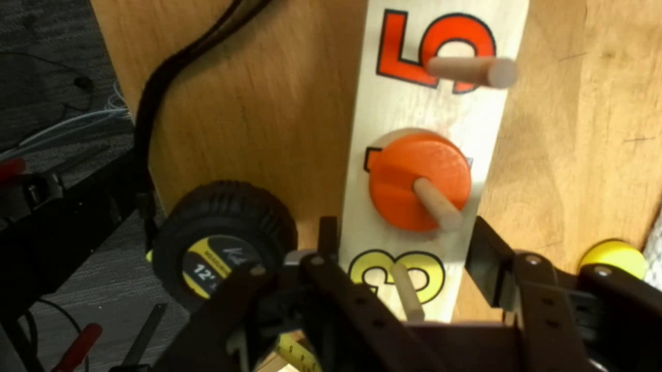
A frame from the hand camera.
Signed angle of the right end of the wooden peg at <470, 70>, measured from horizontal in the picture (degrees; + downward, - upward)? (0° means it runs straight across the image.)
5
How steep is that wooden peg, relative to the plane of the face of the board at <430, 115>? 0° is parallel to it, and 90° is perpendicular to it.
87 degrees
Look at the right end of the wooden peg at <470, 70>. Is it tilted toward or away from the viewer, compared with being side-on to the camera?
Toward the viewer
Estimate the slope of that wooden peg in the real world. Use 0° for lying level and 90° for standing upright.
87 degrees
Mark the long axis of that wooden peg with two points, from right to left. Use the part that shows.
<517, 75> and <425, 66>
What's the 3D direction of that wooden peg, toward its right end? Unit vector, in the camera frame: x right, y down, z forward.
[0.05, 0.32, -0.94]
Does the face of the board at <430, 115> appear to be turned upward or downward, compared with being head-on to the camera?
Downward
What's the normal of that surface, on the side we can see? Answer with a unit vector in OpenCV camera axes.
[0.00, 0.33, -0.94]
